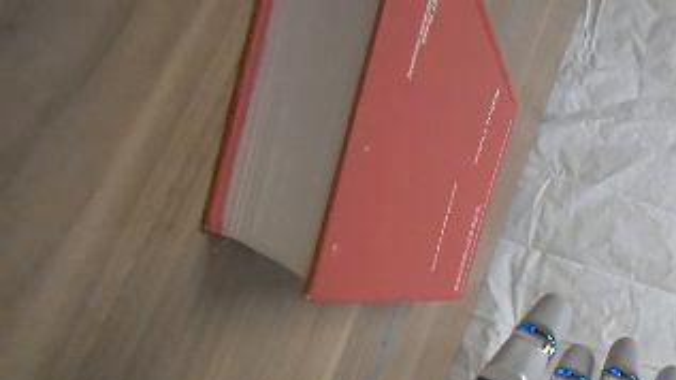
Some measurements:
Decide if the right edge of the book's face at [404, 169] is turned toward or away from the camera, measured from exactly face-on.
away
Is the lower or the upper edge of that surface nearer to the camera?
upper
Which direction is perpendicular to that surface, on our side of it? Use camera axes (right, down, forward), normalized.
[0.86, 0.29, -0.42]
